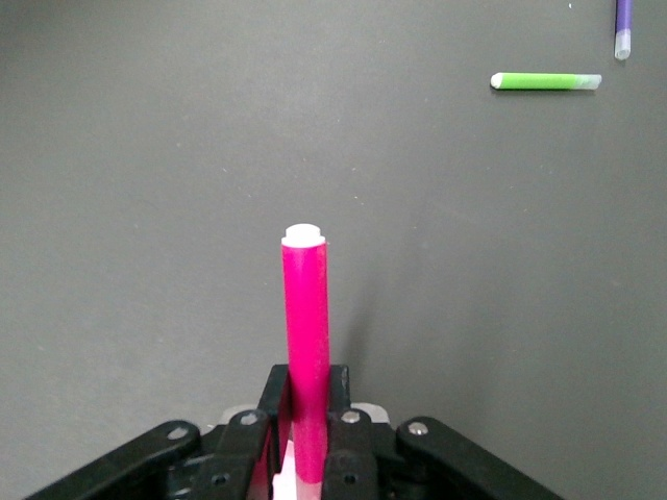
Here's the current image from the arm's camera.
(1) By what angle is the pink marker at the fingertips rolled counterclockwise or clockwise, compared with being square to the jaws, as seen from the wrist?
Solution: counterclockwise by 1°
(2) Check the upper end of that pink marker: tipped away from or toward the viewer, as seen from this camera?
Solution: toward the viewer
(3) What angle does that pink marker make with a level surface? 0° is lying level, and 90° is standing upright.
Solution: 29°
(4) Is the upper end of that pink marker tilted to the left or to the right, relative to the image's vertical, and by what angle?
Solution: to the left by 3°
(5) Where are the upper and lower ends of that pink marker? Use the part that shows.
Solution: (301,224) and (314,499)
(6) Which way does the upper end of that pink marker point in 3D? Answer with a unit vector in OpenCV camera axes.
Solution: [-0.03, -0.99, -0.16]
